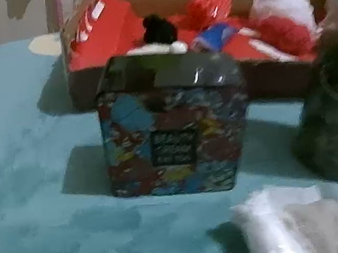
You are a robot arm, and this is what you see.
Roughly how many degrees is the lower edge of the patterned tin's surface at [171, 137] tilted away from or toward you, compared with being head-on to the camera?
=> 37 degrees away.
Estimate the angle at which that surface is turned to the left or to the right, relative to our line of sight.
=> 5 degrees right.
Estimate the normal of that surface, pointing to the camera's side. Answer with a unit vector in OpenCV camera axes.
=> x=0.06, y=0.57, z=-0.82
